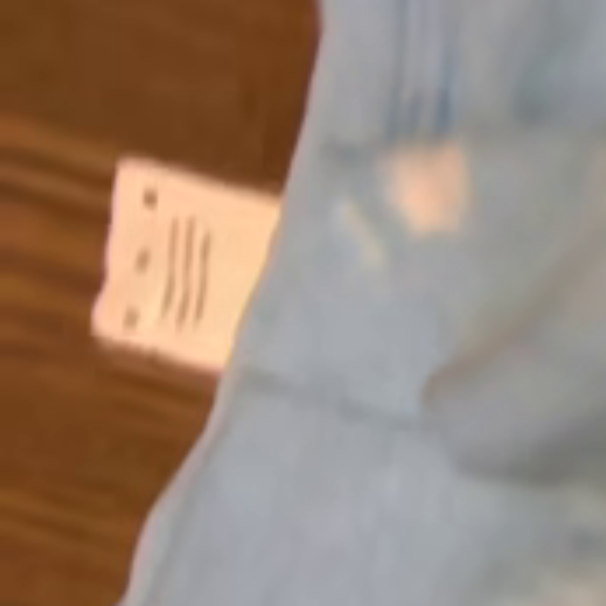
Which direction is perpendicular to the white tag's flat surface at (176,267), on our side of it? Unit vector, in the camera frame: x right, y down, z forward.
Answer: (-0.61, -0.07, -0.79)
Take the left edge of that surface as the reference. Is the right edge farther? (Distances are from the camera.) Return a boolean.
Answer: False
